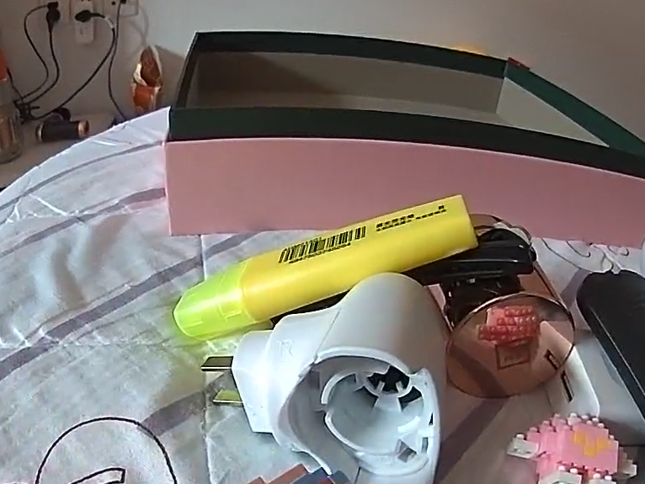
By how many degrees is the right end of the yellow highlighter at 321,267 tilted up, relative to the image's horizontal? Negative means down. 21
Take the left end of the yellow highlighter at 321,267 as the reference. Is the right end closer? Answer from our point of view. Yes
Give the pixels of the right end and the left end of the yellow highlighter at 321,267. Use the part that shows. 469,215 and 175,325
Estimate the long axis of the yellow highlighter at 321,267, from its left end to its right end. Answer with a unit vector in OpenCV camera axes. (0.90, -0.36, -0.24)
